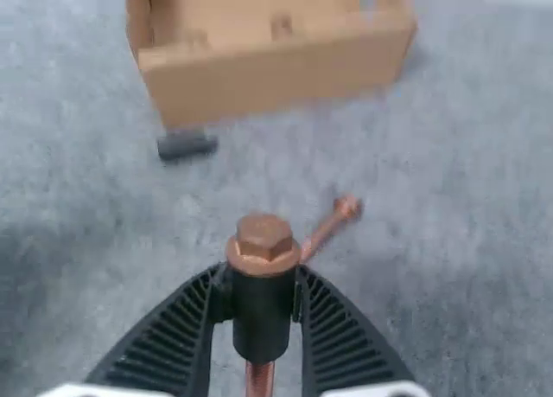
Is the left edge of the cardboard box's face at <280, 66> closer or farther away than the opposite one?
Closer
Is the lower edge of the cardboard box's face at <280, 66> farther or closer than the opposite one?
Farther
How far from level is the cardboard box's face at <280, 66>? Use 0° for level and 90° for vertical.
90 degrees
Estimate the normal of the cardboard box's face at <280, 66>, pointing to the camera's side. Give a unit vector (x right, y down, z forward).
[0.23, 0.83, -0.51]
